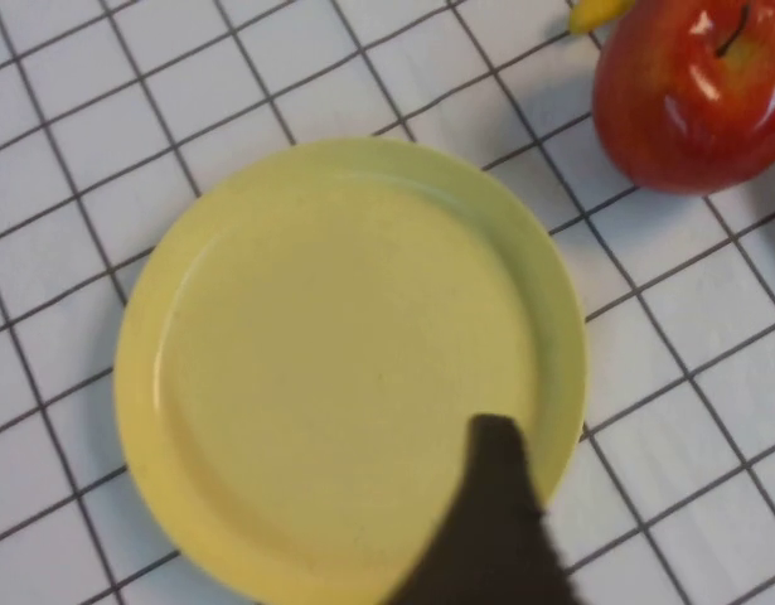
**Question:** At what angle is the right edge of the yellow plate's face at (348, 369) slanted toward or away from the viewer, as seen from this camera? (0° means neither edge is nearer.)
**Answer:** 7 degrees toward

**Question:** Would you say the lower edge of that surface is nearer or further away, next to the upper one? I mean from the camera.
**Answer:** nearer

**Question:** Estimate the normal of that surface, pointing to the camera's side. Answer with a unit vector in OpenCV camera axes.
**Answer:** [-0.08, -0.27, -0.96]

